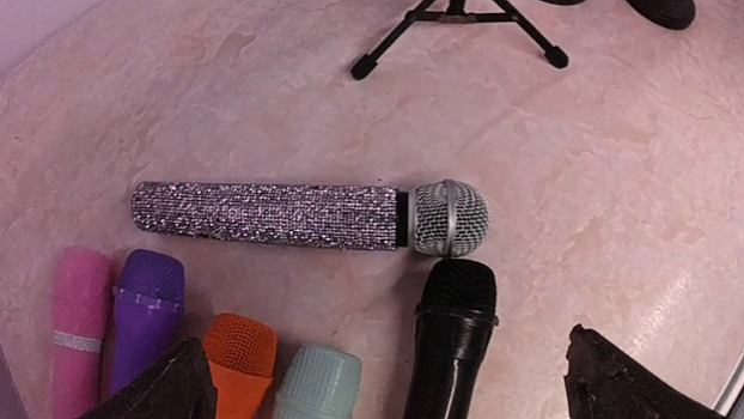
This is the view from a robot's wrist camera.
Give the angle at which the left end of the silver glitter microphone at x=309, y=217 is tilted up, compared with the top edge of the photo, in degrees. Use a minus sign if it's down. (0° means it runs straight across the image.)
3
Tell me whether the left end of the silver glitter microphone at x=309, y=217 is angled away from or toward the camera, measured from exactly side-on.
Away from the camera.
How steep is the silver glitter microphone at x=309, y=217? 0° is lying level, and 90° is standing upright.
3°.
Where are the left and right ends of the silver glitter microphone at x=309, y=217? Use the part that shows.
x=131, y=203 and x=488, y=223
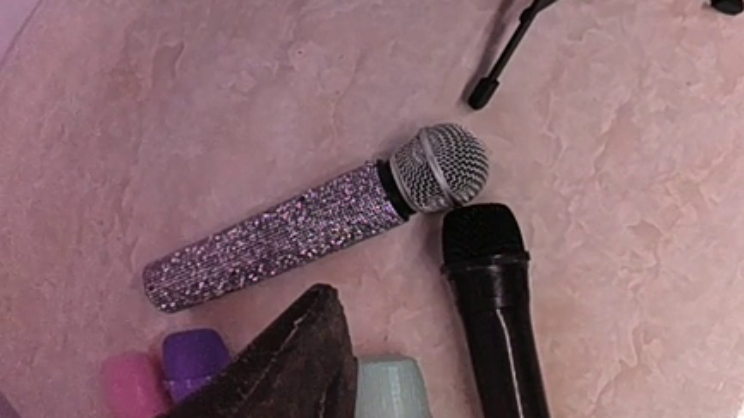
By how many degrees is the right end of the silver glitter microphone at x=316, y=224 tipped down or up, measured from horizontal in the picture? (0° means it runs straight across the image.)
Up by 24°.
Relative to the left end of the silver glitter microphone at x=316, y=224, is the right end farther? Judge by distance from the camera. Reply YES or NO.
NO
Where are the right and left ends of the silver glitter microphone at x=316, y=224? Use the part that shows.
x=483, y=147 and x=147, y=295
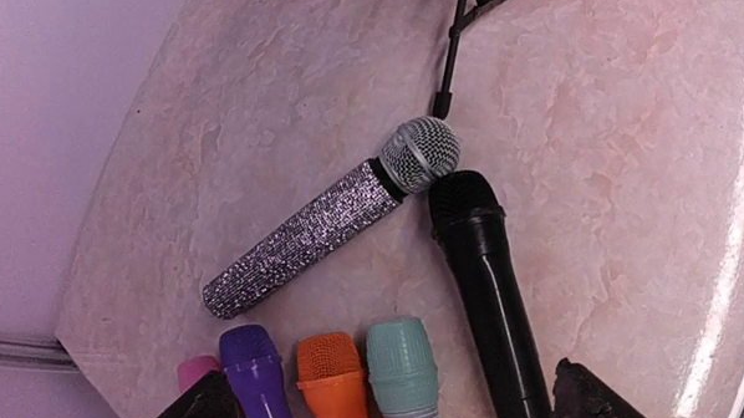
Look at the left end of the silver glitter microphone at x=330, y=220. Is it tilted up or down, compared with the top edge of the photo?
Down.
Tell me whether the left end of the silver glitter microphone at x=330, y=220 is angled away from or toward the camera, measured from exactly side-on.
Away from the camera.
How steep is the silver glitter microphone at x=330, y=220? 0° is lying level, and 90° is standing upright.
4°.
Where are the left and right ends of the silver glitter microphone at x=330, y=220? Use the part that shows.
x=209, y=310 and x=451, y=130
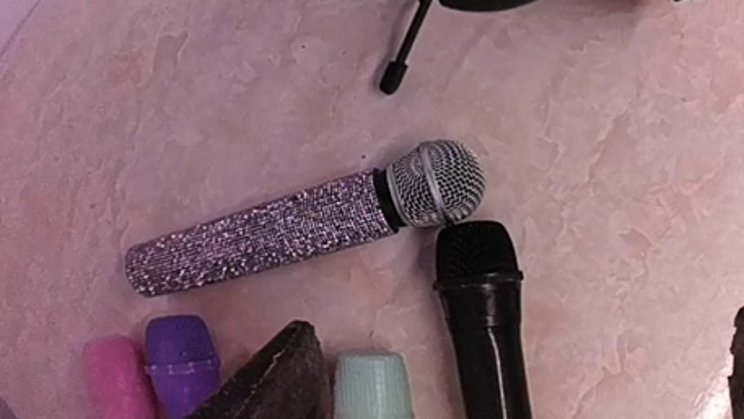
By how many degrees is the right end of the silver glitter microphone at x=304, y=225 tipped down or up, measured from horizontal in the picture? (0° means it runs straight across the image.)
Up by 17°.
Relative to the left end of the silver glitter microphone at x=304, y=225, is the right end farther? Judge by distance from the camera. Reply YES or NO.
NO
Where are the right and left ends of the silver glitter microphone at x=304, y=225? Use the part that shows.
x=480, y=168 and x=126, y=277
